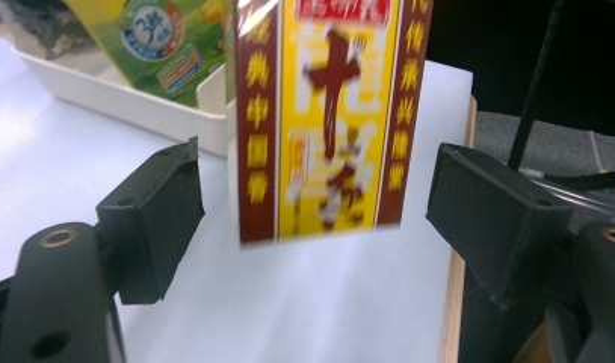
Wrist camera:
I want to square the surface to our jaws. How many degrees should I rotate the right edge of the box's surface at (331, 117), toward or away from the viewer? turn it 14 deg toward the viewer
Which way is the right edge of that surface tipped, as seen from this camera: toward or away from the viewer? away from the viewer
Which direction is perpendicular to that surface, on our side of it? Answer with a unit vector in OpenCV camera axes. [0.27, 0.27, -0.92]
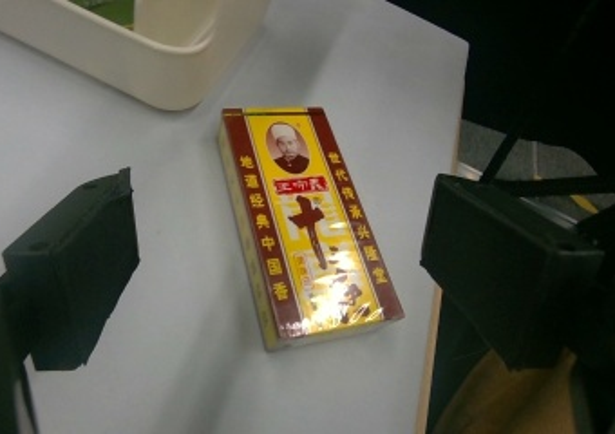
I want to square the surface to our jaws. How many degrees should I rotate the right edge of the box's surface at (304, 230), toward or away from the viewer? turn it 13 deg toward the viewer
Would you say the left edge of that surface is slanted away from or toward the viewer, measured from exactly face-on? toward the viewer
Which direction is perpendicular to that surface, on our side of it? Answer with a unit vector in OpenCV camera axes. [0.33, -0.49, -0.81]
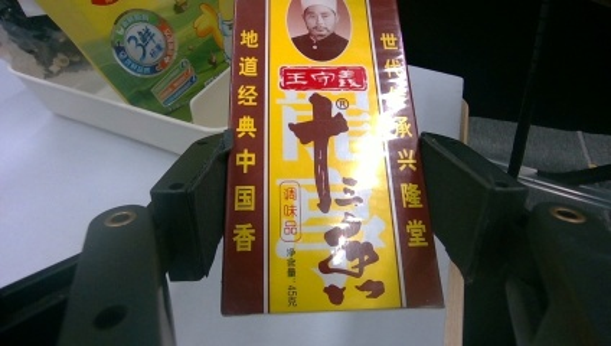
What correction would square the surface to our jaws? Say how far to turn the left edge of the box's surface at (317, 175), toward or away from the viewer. turn it 4 deg away from the viewer
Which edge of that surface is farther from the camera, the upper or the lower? the upper edge
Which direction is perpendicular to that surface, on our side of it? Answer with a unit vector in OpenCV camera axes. [0.07, -0.31, -0.95]
